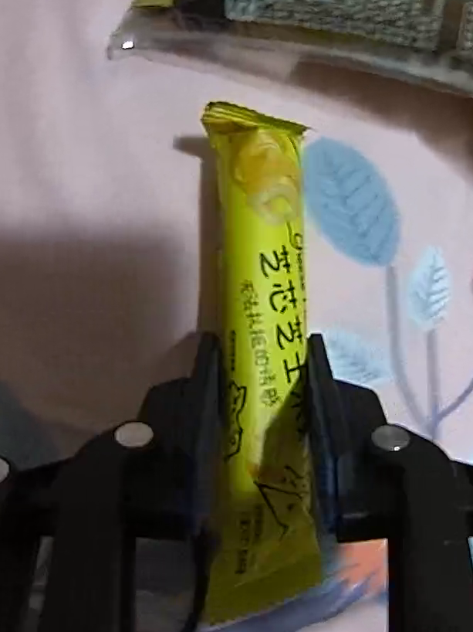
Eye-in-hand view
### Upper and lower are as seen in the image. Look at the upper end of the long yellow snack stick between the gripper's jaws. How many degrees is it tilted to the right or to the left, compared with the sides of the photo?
1° to the left

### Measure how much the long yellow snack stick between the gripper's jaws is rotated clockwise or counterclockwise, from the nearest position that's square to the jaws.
2° counterclockwise

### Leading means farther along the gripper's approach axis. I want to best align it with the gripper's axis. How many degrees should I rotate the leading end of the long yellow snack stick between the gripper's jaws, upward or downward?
turn it 60° downward

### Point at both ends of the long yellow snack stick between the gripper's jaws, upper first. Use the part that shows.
(x=258, y=101) and (x=270, y=622)

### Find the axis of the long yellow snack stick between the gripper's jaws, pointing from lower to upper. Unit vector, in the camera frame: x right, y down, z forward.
x=-0.01, y=-1.00, z=0.07

